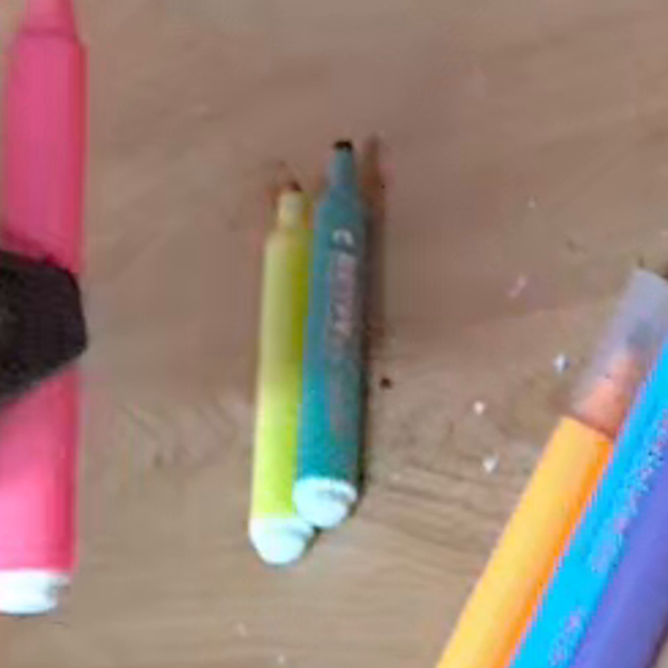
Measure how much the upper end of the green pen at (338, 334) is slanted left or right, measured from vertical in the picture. right by 3 degrees
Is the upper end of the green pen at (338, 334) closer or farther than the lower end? farther
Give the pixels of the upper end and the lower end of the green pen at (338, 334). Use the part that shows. (347, 142) and (328, 527)
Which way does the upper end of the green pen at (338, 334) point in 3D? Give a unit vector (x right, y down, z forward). x=0.03, y=-0.77, z=0.64
